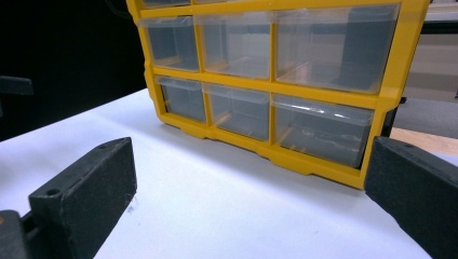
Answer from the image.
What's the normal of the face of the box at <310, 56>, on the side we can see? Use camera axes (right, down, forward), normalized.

x=-0.59, y=0.45, z=-0.67

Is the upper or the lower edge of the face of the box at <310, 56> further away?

lower

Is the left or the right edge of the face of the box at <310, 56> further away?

left

